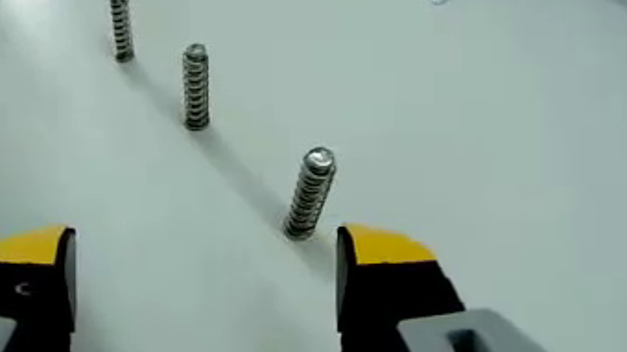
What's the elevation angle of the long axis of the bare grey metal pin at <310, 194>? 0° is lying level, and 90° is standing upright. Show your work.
Ends: lower <295, 239>; upper <324, 147>
Axis, upper to lower (right, down, forward): x=-0.18, y=0.65, z=0.74
Up: x=0.18, y=-0.63, z=-0.75
Result: 89°
